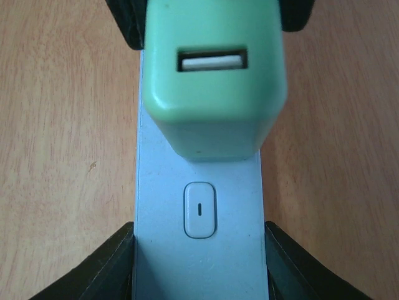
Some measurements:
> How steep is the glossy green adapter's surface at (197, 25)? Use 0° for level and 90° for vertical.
7°.
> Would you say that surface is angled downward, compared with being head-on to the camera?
Nope.
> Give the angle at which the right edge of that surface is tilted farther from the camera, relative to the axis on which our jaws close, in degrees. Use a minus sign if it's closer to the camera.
-3
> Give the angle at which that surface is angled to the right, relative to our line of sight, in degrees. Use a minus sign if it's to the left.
-5
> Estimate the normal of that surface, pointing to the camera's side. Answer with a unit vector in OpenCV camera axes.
x=-0.06, y=-0.18, z=-0.98
